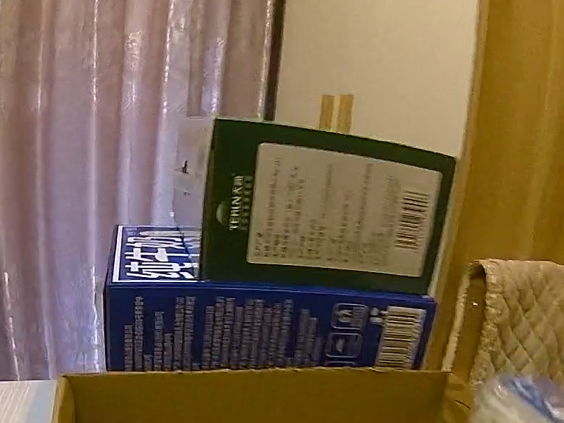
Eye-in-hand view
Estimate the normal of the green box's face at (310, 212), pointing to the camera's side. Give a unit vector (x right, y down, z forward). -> [0.26, 0.19, -0.95]
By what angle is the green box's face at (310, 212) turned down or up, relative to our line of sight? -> 12 degrees down
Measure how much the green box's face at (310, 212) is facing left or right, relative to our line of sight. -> 18 degrees right
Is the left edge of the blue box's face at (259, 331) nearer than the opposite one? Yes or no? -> yes
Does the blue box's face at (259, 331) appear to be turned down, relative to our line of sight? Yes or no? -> yes
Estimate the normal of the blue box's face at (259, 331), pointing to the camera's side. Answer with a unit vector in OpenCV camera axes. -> [0.26, 0.18, -0.95]
